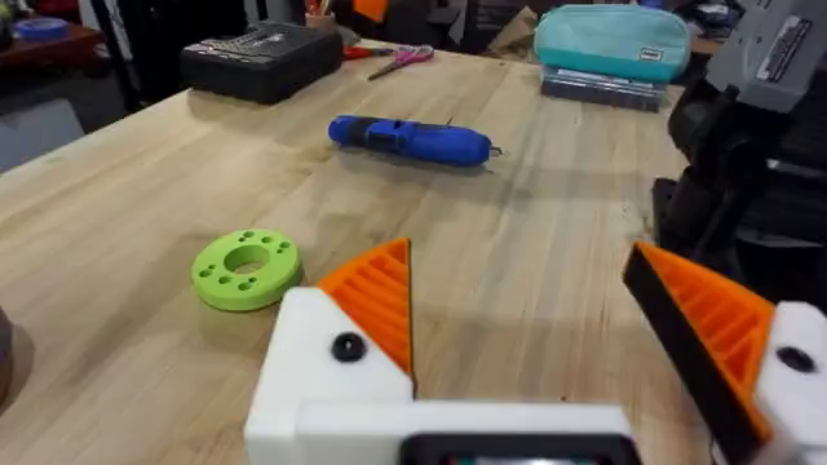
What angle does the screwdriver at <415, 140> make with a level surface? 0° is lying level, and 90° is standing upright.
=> 1°
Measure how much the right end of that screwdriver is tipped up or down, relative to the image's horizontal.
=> 9° down
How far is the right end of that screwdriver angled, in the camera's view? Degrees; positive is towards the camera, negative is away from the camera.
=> 18
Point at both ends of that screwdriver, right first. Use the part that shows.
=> <500, 154> and <328, 126>
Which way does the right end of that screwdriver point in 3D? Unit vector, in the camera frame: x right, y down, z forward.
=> (0.94, 0.21, -0.26)
